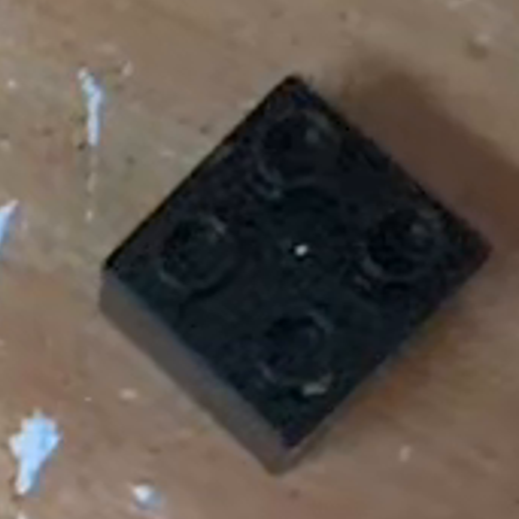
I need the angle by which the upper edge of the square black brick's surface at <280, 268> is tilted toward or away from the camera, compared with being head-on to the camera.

14° away from the camera

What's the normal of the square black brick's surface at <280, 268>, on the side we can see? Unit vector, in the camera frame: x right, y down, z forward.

(0.10, -0.25, -0.96)

